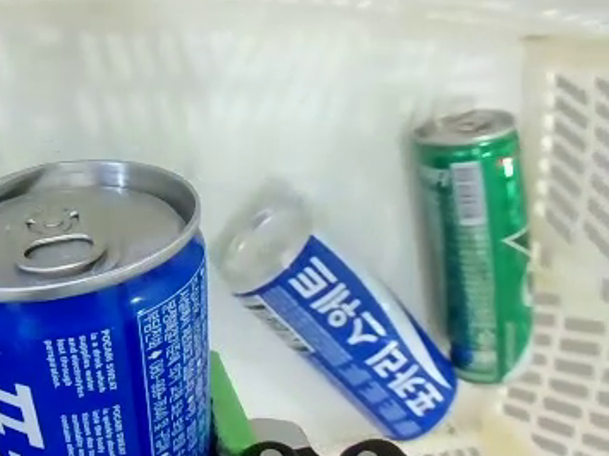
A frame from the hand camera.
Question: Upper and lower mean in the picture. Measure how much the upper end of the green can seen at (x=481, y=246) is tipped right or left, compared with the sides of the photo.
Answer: 6 degrees left

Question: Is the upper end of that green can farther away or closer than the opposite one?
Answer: closer

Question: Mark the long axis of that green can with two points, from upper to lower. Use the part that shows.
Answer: (x=460, y=111) and (x=488, y=383)

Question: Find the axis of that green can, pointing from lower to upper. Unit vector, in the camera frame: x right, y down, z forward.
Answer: [-0.21, -0.93, -0.30]

